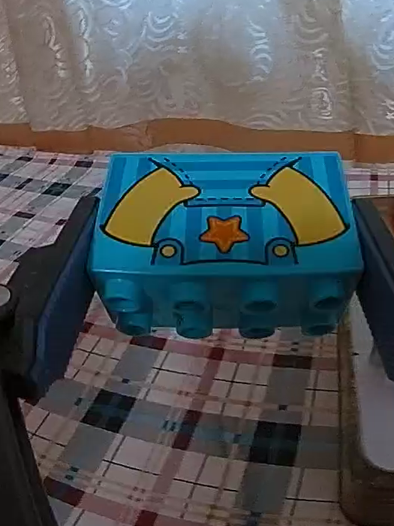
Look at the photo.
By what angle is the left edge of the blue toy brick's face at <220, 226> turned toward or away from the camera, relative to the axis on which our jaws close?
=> 2 degrees away
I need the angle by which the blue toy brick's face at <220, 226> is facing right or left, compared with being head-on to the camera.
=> 2 degrees left
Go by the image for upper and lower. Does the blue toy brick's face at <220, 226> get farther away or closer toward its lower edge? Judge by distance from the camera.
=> closer
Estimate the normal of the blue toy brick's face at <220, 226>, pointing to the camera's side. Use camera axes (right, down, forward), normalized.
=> [-0.07, -0.51, -0.86]
